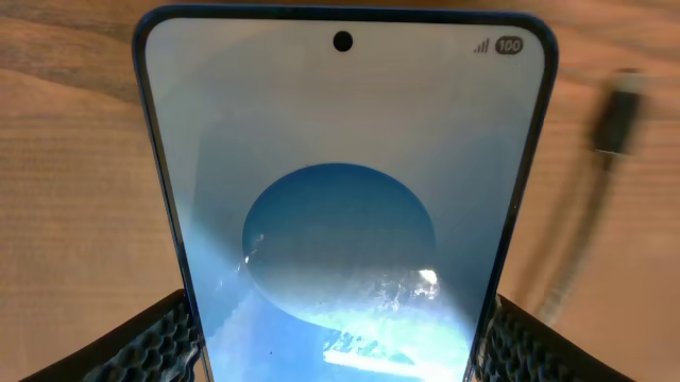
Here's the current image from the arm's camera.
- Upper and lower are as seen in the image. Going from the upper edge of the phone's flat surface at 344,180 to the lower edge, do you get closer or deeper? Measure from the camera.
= Deeper.
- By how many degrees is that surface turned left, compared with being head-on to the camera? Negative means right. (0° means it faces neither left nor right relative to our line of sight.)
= 1
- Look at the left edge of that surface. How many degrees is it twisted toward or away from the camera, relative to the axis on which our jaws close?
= Away from the camera by 1 degree.
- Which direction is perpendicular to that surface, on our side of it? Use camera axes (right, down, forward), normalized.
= x=-0.03, y=0.40, z=-0.92
